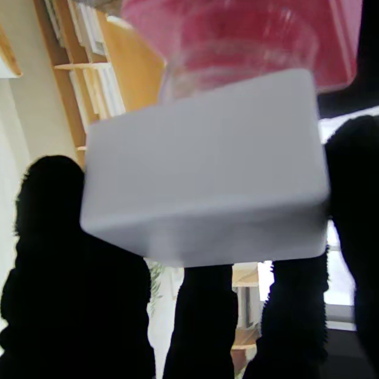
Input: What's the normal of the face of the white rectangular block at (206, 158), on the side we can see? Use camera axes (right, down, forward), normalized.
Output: [-0.30, -0.26, -0.92]
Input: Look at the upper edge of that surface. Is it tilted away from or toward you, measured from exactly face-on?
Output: away from me
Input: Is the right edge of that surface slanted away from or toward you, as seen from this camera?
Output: toward me
